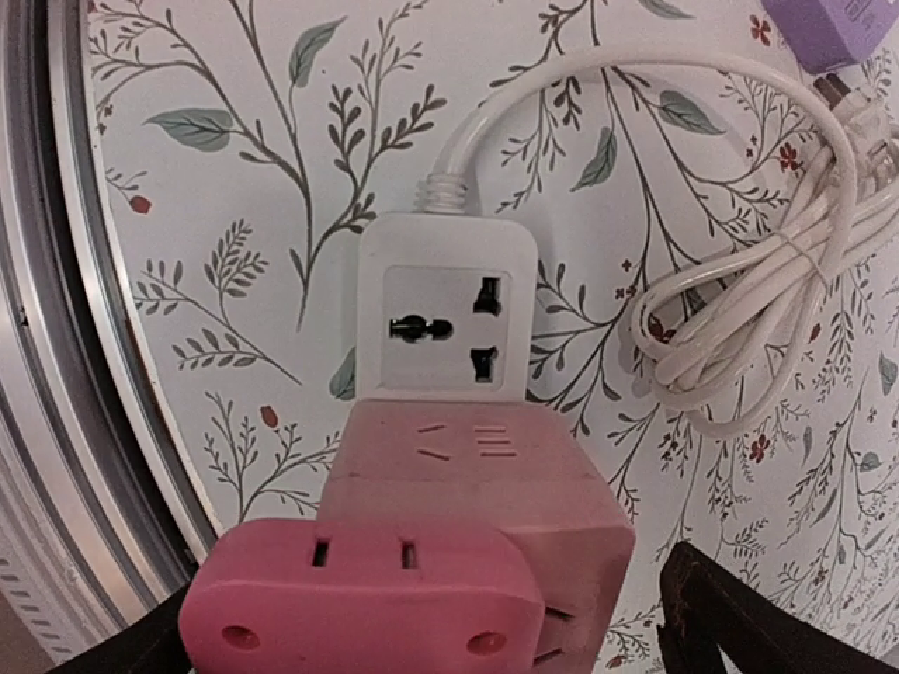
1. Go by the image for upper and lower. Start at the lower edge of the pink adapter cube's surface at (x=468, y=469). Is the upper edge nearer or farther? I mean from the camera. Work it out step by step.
Normal (right, down, forward): [0.05, -0.97, -0.23]
Result: farther
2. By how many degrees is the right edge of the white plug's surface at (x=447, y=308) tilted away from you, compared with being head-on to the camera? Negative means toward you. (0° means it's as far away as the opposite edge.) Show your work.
Normal (right, down, forward): [0.12, 0.22, -0.97]
Result: 7
